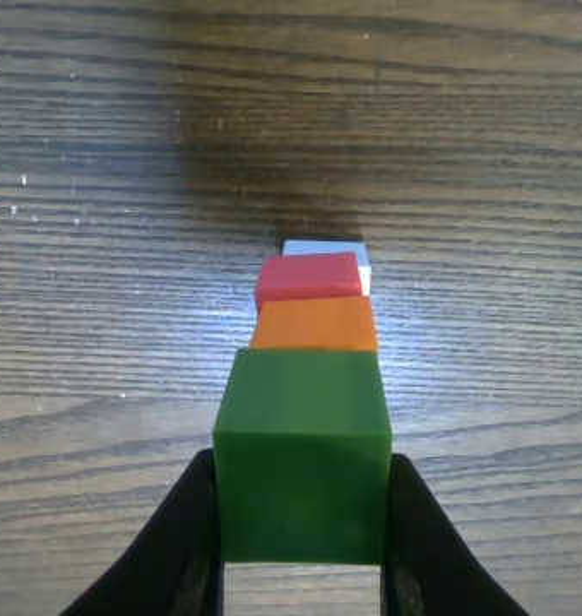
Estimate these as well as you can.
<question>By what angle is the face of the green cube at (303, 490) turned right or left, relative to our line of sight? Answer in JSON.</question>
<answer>{"direction": "left", "degrees": 4}</answer>
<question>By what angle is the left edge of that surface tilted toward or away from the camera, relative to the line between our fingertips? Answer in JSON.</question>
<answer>{"direction": "toward", "degrees": 1}</answer>
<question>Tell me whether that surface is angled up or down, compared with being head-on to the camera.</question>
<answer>down</answer>
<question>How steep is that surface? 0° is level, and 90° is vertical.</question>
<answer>9°</answer>
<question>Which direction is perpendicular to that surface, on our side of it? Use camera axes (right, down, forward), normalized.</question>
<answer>(-0.08, 0.21, -0.97)</answer>
